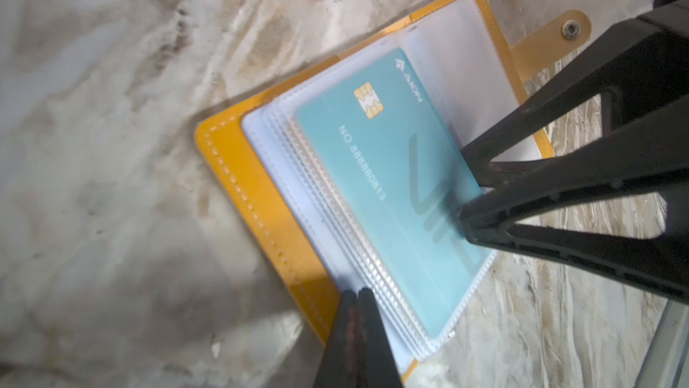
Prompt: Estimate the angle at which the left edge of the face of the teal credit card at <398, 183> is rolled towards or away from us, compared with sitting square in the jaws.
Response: towards by 29 degrees

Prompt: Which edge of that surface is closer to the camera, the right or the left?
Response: left

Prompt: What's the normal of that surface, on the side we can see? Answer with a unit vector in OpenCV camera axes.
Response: [0.46, -0.05, -0.89]

